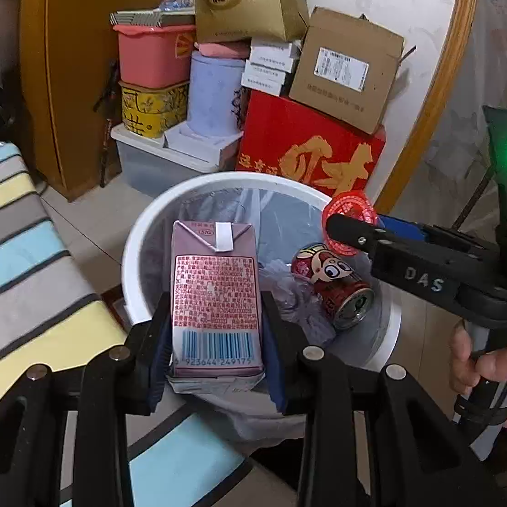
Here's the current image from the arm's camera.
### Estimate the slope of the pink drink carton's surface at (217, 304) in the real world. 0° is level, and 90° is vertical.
14 degrees.

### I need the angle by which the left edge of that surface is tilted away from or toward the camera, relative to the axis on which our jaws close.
Toward by 4 degrees.

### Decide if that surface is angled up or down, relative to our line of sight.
Up.

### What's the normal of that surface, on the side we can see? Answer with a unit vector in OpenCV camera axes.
(0.20, -0.44, -0.87)

